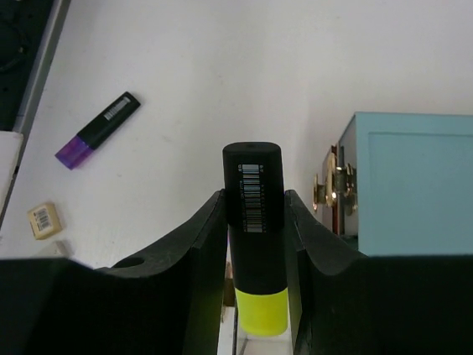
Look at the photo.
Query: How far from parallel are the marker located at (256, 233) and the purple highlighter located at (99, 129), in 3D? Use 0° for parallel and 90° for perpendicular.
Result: 57 degrees
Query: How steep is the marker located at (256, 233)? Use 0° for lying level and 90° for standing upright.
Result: 37 degrees
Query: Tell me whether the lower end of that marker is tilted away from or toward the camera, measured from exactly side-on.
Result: Away from the camera
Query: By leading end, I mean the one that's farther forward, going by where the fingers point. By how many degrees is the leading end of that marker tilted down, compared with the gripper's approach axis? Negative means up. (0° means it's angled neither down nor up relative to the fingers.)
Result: -62
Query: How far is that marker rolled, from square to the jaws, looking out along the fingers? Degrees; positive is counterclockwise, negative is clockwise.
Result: 2
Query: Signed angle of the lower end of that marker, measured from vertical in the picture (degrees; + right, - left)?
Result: 4
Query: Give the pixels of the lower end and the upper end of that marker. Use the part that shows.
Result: (264, 336) and (250, 142)
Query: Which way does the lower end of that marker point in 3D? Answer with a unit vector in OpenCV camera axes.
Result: [0.09, 0.90, 0.42]
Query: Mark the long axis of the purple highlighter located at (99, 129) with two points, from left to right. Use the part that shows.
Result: (62, 163) and (134, 97)
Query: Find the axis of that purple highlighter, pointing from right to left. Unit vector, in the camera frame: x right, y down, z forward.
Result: [-0.68, 0.72, -0.12]
